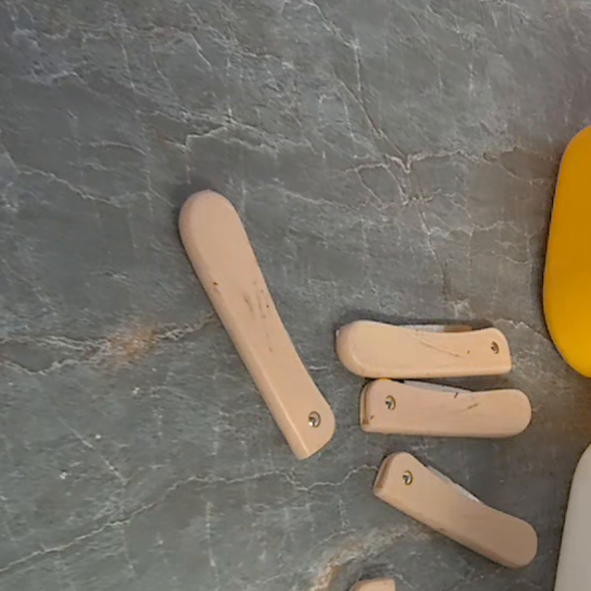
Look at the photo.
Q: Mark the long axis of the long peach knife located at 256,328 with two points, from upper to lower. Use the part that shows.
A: 190,195 and 318,451
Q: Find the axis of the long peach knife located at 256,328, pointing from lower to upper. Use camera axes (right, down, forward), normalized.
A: x=-0.44, y=-0.89, z=-0.10
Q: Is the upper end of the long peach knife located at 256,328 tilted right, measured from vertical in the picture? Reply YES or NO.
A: NO
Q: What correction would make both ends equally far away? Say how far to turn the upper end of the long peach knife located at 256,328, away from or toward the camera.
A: turn it away from the camera by 7 degrees
